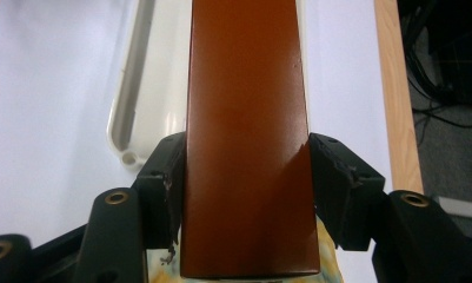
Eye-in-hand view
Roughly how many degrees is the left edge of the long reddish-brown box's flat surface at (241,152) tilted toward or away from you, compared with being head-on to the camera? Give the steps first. Normal (right, down, forward): (0.11, -0.24, -0.96)
Result: Toward by 8 deg.
